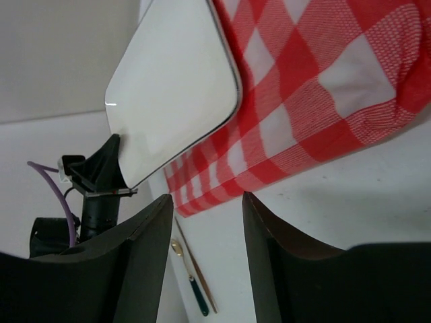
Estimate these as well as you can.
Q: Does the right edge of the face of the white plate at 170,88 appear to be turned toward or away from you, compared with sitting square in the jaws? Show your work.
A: Normal (right, down, forward): [-0.75, 0.14, -0.64]
Line between the fingertips: [1.00, -0.01, -0.01]
Result: toward me
